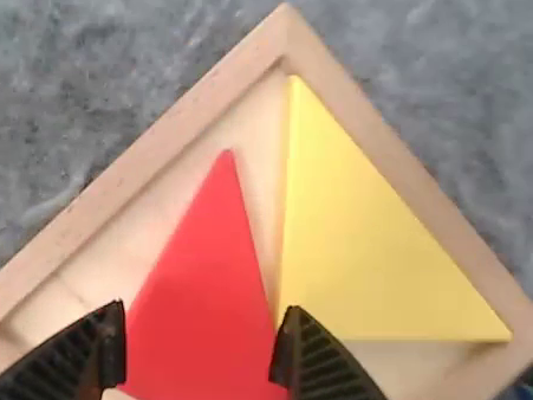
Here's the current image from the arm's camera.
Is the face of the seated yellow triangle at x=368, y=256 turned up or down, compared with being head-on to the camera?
down
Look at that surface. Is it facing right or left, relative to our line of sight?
right
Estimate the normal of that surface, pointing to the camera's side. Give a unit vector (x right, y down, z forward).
(0.26, 0.08, -0.96)
